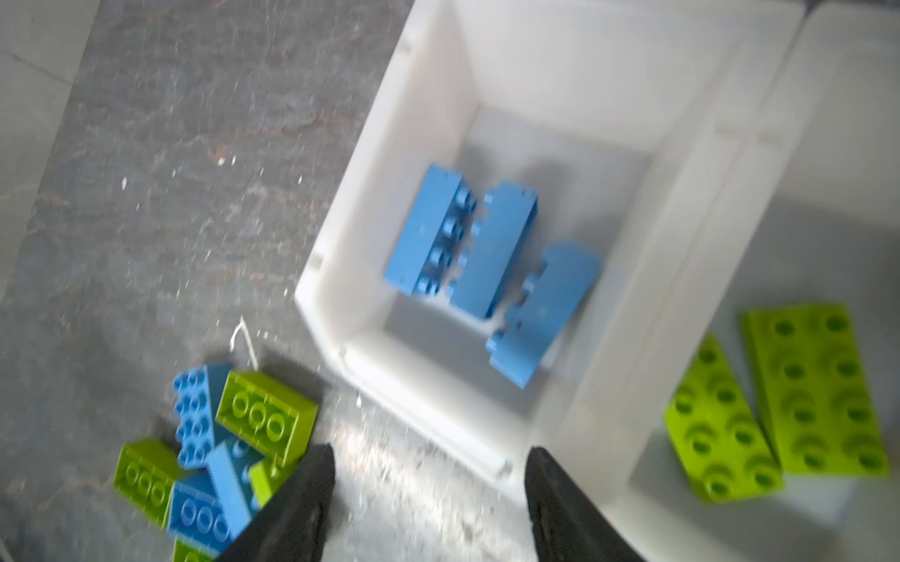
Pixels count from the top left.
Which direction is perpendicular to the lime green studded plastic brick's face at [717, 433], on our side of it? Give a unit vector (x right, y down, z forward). (-0.27, -0.06, -0.96)
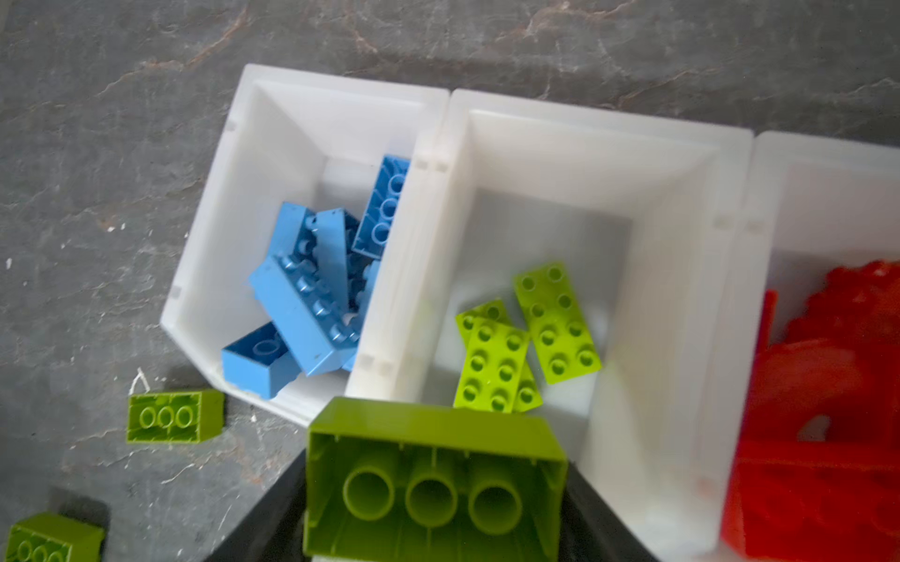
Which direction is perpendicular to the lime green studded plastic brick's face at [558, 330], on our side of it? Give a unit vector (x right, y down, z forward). (-0.11, -0.12, -0.99)
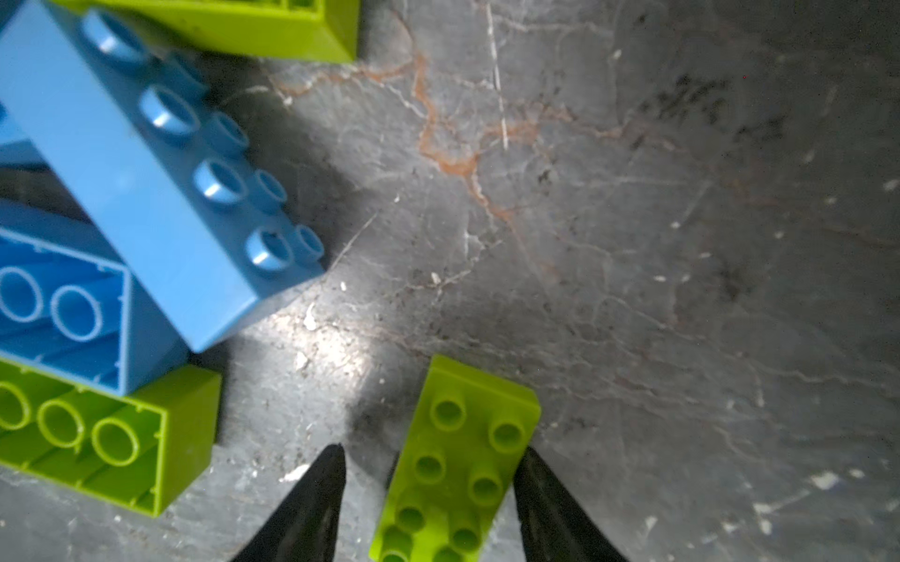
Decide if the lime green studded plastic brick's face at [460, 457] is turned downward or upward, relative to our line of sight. down
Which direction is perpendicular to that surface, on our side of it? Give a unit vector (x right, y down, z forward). (-0.04, 0.14, -0.99)
